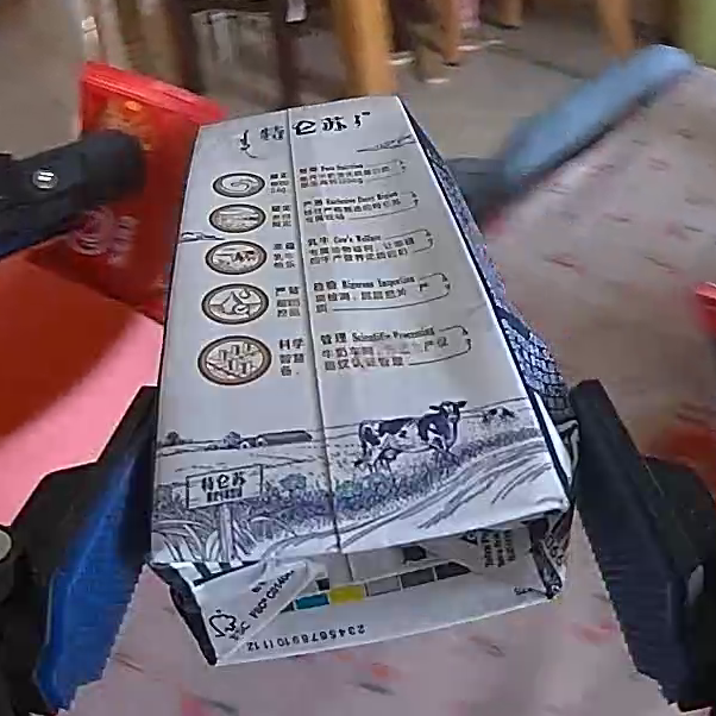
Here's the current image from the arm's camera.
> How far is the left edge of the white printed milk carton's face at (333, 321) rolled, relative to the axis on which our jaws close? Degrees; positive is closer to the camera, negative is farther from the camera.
-3
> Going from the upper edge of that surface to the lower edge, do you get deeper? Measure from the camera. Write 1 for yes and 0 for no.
0
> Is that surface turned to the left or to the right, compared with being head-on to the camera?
Left.
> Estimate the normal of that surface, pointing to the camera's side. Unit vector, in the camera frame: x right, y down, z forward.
(-0.07, -0.71, -0.70)
